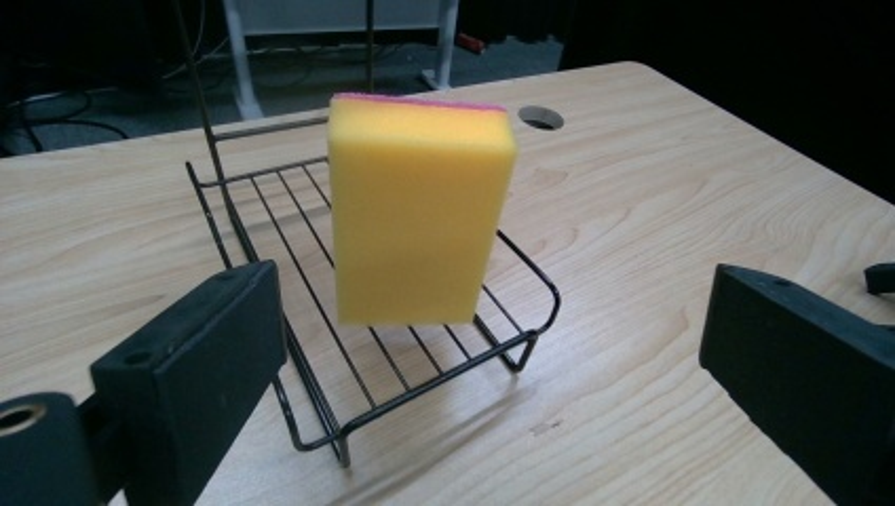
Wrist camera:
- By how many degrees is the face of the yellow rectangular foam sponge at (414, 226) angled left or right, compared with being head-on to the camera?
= 7° right
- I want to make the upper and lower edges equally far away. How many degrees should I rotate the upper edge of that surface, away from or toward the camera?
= turn it 41° away from the camera
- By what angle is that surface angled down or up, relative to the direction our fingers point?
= 27° down
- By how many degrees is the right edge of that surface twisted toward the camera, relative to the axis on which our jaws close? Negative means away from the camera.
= -8
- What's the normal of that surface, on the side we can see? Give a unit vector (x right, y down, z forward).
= [0.14, 0.69, -0.71]
